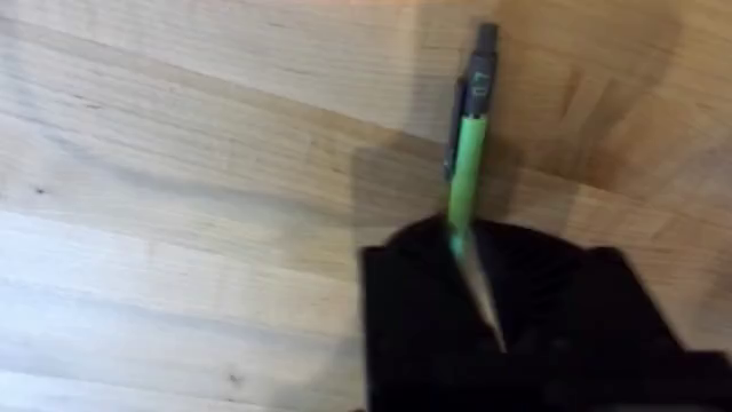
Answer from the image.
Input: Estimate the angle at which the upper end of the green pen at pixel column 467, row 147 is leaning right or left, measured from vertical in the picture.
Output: 7 deg right
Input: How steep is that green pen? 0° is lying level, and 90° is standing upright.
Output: 0 deg
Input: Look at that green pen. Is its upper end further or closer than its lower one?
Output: closer
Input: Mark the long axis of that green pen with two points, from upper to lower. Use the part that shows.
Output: column 483, row 24 and column 453, row 260
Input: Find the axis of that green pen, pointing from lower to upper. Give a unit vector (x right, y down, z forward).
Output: [-0.02, -0.83, -0.56]
